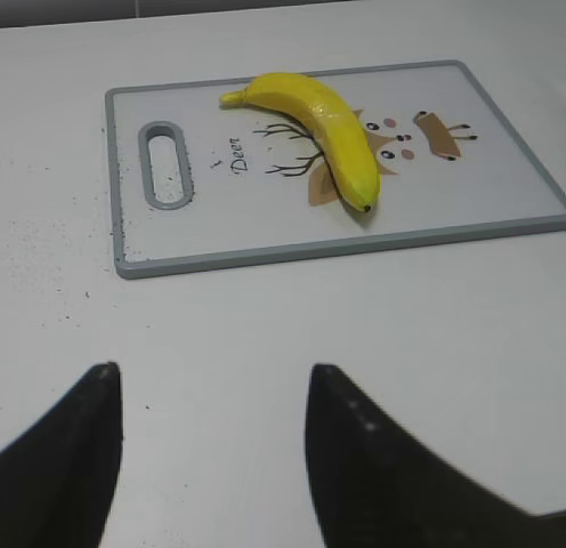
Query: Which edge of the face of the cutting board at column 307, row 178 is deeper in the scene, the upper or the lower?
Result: Upper.
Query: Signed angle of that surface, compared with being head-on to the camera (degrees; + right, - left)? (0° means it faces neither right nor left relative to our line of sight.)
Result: 8
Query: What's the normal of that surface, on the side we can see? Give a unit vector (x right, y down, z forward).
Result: (0.07, -0.60, -0.80)
